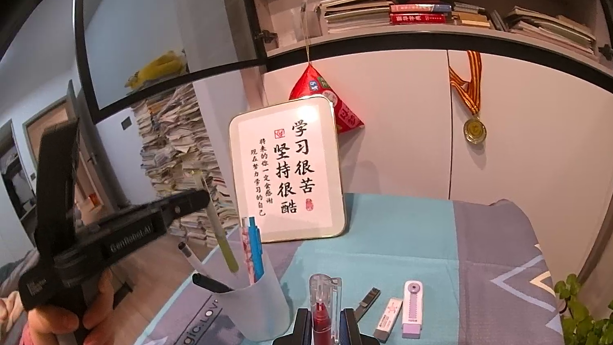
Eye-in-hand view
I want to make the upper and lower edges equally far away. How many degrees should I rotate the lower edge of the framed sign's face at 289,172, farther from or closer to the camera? Turn it farther from the camera by 2°
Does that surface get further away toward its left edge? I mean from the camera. Yes
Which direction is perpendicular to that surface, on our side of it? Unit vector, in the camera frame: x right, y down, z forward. x=-0.24, y=-0.04, z=-0.97
